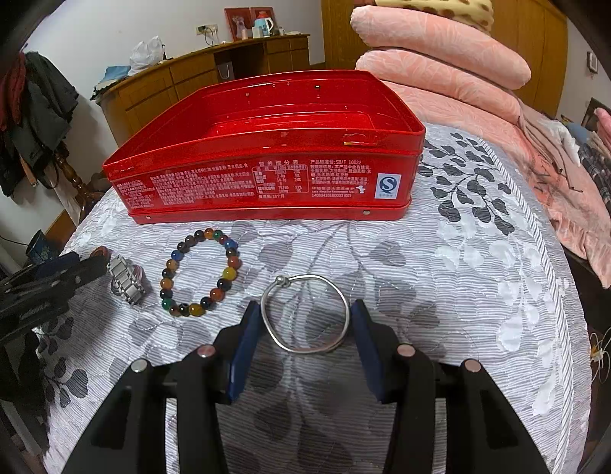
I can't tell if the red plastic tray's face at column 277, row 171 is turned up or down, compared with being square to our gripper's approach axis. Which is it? down
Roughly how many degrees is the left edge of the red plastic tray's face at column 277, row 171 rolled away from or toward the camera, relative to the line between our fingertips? away by 4 deg
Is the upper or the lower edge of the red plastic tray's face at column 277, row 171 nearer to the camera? upper
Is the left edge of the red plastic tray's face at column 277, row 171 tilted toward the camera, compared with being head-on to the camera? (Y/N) N
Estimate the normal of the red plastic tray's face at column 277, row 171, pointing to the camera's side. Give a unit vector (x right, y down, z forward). (-0.07, 0.75, -0.65)
